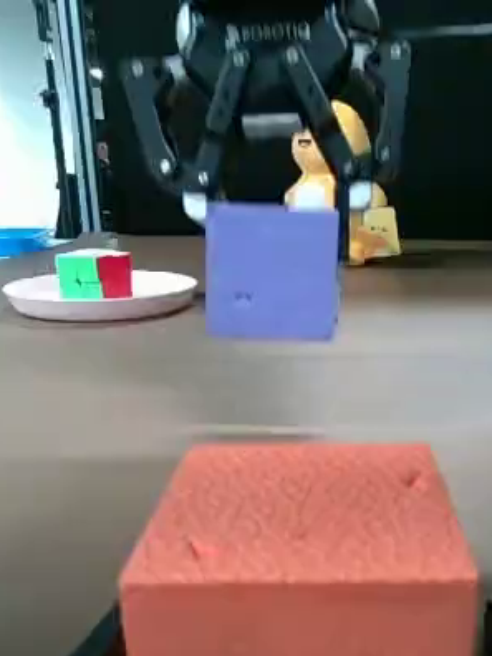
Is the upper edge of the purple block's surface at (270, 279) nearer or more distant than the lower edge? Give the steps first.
Normal (right, down, forward): [-0.23, 0.21, -0.95]
Result: nearer

